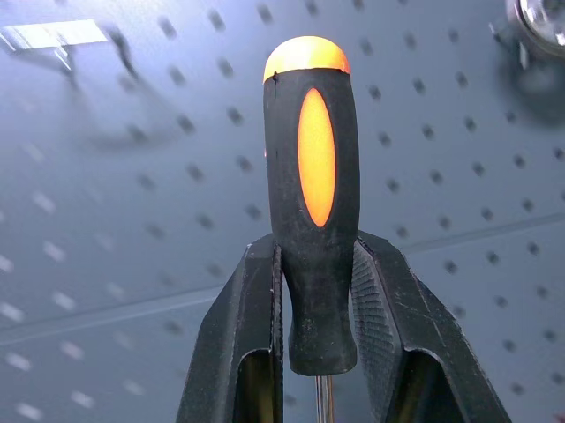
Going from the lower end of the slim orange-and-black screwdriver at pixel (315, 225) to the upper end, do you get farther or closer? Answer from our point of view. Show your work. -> Ends: upper (302, 36); lower (326, 421)
Axis, lower to upper (right, down, forward): x=-0.07, y=-0.99, z=-0.11
Result: closer
